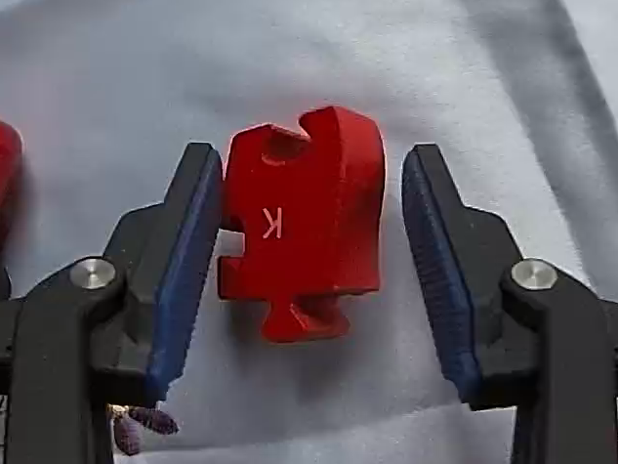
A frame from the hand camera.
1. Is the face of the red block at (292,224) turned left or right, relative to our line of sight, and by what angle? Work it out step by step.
Normal (right, down, forward): (-0.39, 0.02, -0.92)
Result: Left by 24°
